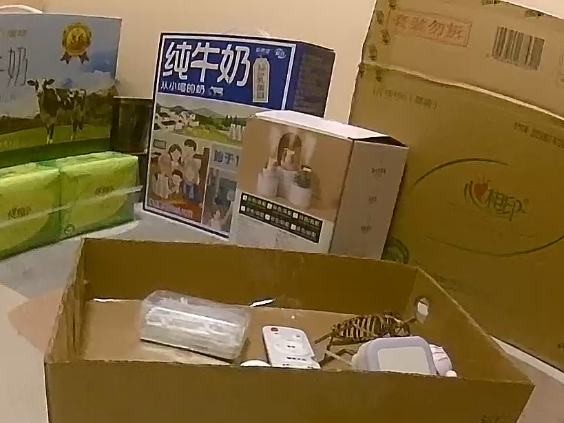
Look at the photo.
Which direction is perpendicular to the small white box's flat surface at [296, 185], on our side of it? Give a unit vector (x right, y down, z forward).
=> [-0.59, 0.09, -0.80]
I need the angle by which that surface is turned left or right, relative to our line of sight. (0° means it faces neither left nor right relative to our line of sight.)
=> 35° left.
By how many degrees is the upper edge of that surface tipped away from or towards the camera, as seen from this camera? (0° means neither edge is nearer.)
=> 3° towards the camera.
